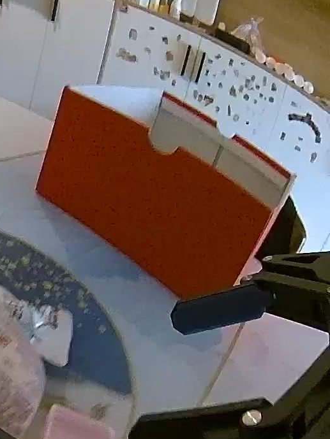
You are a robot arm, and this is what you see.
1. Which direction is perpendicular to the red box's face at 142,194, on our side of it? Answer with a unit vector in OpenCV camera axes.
(-0.33, 0.19, -0.92)
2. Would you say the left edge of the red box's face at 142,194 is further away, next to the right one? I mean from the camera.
yes
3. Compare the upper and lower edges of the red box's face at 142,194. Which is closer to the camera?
the upper edge
